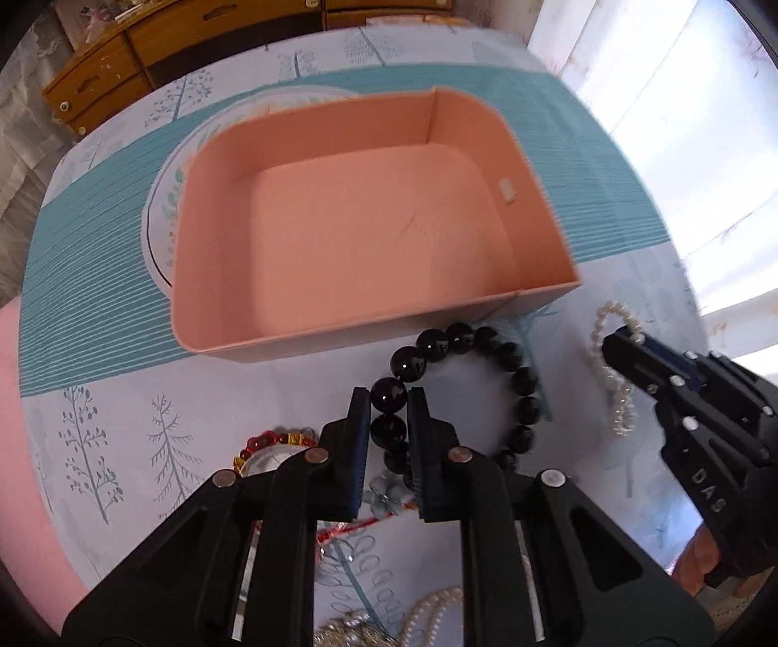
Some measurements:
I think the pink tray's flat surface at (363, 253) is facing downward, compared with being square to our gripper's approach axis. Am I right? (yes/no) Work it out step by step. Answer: Normal (right, down, forward): x=0.05, y=-0.21, z=-0.98
Fingers: x=-0.01, y=-0.29, z=0.96
Result: No
